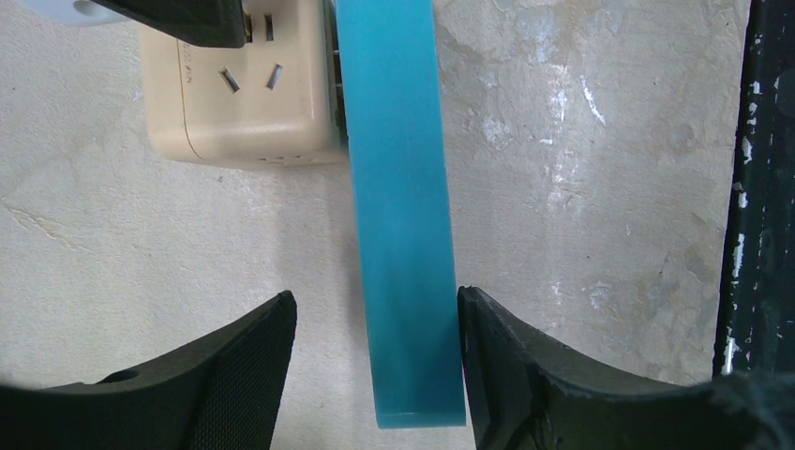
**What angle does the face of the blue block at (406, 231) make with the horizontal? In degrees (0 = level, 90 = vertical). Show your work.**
Normal (right, down, forward): (0.02, 0.07, -1.00)
Up: (-0.05, 0.07, -1.00)
Result: 4 degrees

